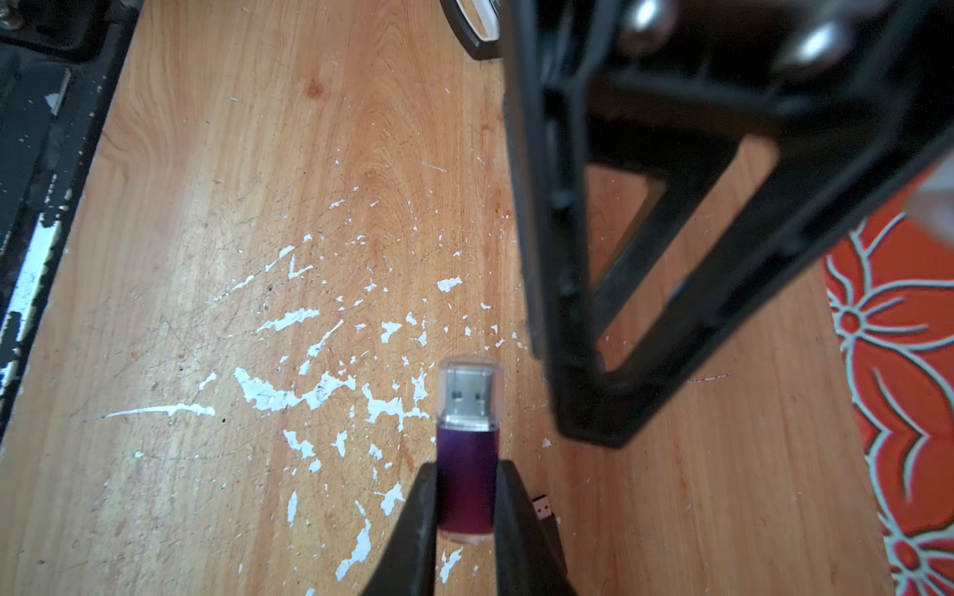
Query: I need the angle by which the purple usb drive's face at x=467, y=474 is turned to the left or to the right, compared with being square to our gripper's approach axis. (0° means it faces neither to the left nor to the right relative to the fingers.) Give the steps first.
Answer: Normal (right, down, forward): [0.06, -0.06, -1.00]
Fingers: [-0.02, -0.46, 0.89]
Result: 3 degrees right.
